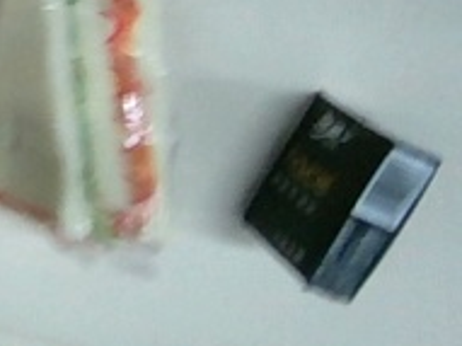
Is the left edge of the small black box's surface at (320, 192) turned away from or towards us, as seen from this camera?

Away from us.

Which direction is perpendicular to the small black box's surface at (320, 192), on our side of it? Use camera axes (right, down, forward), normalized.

x=-0.73, y=-0.30, z=-0.61

